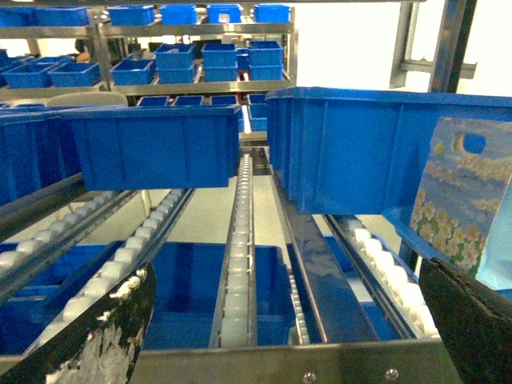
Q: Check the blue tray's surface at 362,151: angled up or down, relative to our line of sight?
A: down
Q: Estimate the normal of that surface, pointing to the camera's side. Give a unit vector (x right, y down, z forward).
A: x=0.04, y=0.34, z=-0.94
